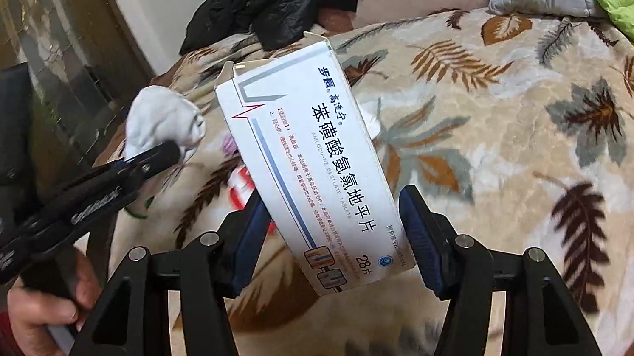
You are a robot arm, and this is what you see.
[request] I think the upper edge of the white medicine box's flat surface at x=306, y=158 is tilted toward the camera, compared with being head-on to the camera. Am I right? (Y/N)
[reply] Y
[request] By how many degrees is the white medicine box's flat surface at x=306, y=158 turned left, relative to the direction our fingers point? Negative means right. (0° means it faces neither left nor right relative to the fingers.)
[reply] -9
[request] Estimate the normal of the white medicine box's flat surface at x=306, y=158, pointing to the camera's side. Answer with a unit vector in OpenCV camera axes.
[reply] (0.09, 0.24, -0.97)
